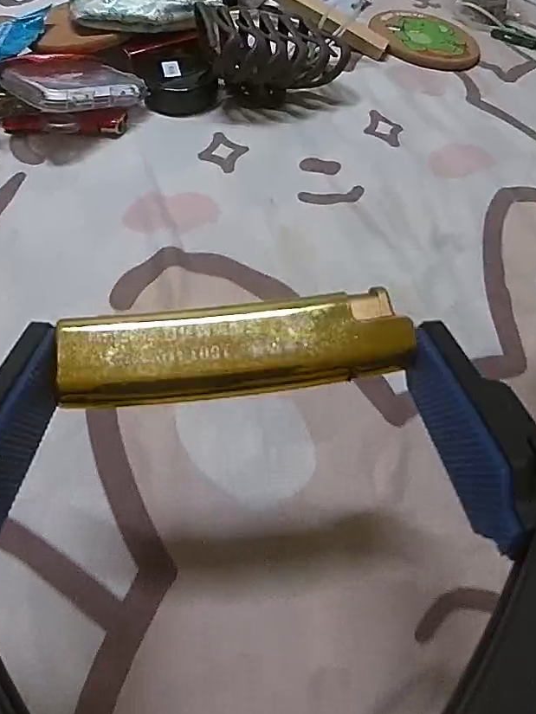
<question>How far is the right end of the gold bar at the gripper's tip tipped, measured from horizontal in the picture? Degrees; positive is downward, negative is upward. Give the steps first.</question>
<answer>Ends: right (413, 323); left (55, 366)
Result: -7</answer>
